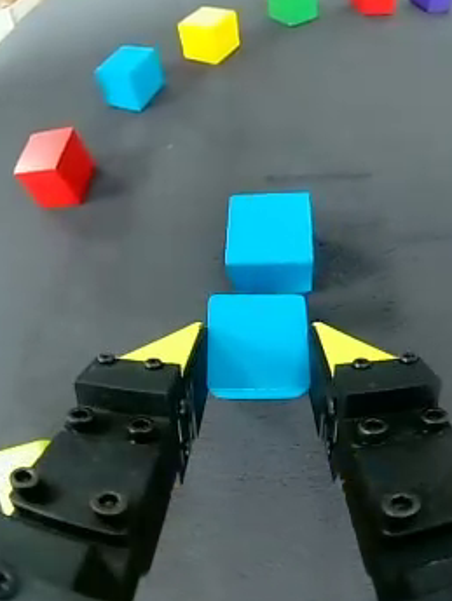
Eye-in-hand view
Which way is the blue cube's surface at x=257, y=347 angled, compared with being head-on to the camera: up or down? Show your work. Normal (right, down, forward): (-0.08, -0.35, -0.93)
Result: Up
